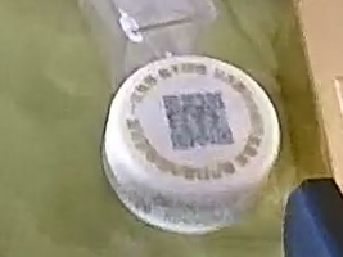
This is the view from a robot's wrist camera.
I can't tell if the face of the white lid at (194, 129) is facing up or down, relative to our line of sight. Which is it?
Up.
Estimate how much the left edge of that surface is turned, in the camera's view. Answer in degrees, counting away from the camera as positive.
-11
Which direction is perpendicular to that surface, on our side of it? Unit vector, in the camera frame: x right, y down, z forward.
(0.14, -0.47, -0.87)
